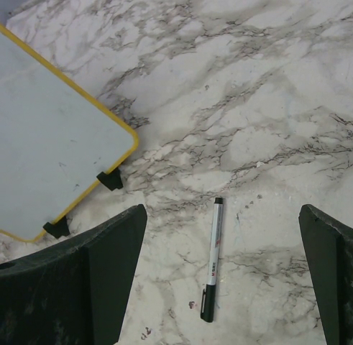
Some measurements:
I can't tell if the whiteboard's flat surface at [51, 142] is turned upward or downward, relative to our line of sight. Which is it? Down
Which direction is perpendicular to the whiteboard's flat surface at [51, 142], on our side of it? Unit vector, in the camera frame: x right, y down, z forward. (-0.07, 0.57, -0.82)
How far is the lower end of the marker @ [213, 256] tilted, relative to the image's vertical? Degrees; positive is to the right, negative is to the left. -6
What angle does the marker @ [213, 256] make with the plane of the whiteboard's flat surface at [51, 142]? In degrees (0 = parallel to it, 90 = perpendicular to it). 41°
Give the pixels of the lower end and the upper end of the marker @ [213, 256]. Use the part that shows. [206, 322] and [219, 197]
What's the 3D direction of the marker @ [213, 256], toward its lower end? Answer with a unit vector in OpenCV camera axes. (-0.12, 0.99, -0.09)
